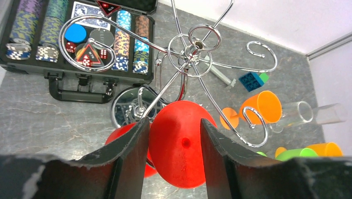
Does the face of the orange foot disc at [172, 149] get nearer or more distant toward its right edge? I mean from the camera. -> more distant
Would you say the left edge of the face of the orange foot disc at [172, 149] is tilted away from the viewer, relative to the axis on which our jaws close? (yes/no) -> no
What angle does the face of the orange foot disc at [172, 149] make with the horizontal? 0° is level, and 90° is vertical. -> 1 degree
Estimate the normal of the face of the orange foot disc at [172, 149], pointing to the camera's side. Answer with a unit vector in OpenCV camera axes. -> (0.37, -0.26, -0.89)
